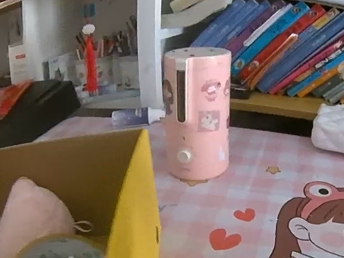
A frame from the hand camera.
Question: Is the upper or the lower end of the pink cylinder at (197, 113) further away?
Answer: Lower.

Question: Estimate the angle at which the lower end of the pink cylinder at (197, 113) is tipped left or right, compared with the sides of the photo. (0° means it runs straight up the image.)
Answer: 0°.

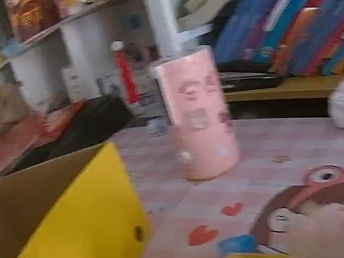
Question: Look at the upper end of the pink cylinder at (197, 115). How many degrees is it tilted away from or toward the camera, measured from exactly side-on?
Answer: 17° toward.

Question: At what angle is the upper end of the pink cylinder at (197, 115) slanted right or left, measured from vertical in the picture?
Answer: 16° left.

